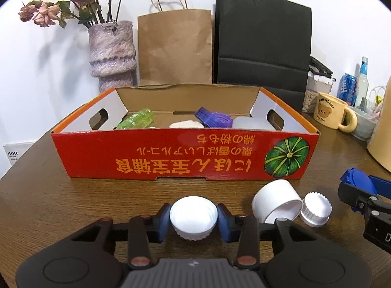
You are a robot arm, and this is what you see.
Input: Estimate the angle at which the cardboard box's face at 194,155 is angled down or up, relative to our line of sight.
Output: 37 degrees down.
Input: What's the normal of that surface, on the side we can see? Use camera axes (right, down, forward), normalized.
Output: (0.02, 0.55, -0.84)
